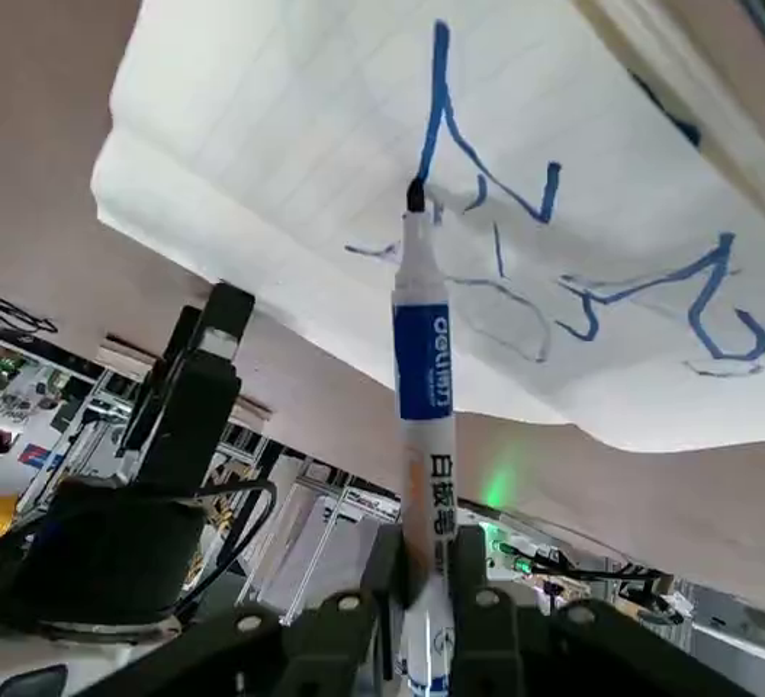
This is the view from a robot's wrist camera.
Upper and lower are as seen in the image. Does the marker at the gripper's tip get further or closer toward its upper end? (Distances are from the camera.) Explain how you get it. Ends: upper x=416, y=179; lower x=436, y=695
Axis, lower to upper (right, down, forward): x=-0.04, y=-1.00, z=-0.07
Result: Closer.
